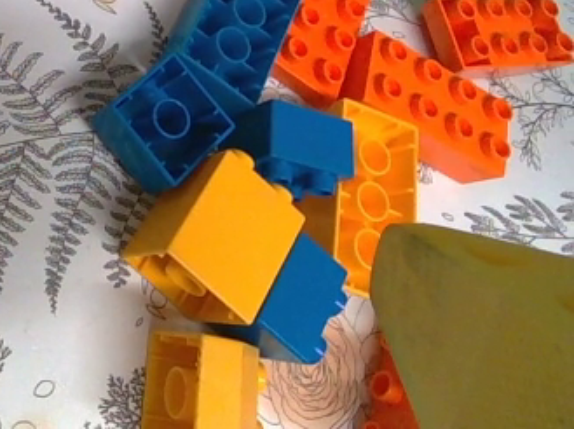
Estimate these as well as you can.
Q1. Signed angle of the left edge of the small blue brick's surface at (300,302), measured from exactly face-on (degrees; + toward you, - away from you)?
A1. 39

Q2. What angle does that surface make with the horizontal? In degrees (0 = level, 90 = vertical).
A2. 2 degrees

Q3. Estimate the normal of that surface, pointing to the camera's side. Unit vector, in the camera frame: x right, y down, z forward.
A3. [0.62, -0.11, -0.78]

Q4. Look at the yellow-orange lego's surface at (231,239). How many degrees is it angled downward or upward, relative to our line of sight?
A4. 7 degrees up

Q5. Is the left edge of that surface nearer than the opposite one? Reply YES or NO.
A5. YES

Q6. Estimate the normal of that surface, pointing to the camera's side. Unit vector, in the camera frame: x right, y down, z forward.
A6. [0.59, -0.15, -0.80]

